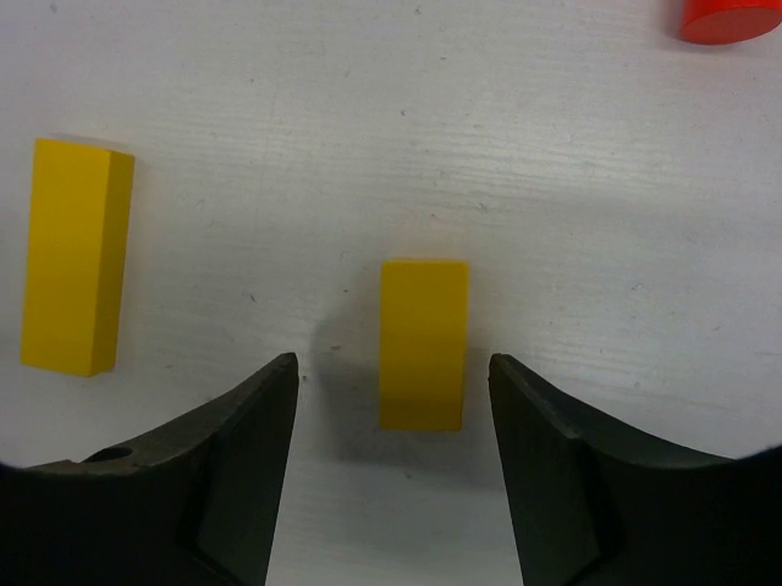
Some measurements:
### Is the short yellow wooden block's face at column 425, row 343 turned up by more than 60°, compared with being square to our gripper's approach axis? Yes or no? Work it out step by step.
Normal (right, down, forward): [-0.07, 0.13, -0.99]
Fingers: [0.01, -0.76, 0.65]
Result: no

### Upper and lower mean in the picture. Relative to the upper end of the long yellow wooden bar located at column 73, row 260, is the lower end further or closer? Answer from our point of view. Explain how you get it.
Ends: lower column 62, row 376; upper column 85, row 143
Axis, upper to lower (right, down, forward): [-0.21, 0.97, 0.15]
Result: further

